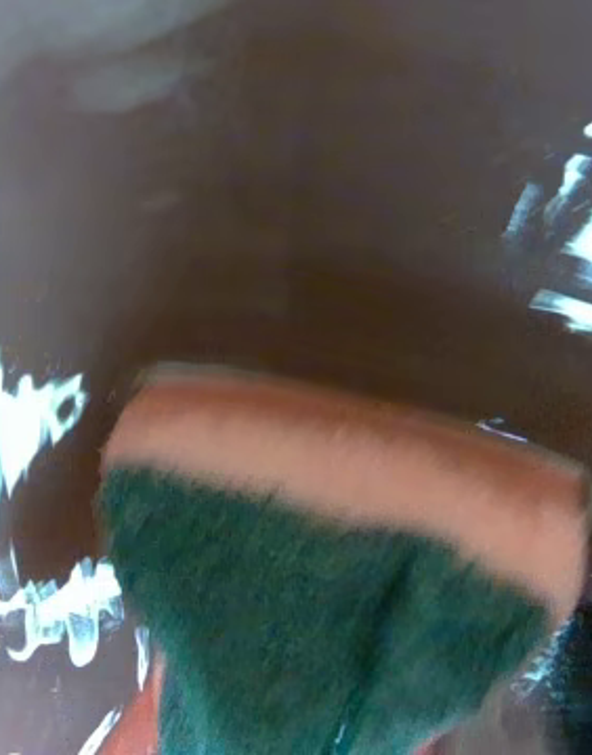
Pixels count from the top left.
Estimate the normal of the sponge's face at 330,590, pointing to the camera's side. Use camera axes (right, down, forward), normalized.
[-0.19, 0.22, -0.96]
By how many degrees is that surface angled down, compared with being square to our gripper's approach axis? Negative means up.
-13
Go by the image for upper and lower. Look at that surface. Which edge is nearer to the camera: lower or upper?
upper
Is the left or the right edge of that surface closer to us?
right
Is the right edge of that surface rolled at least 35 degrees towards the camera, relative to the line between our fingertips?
no
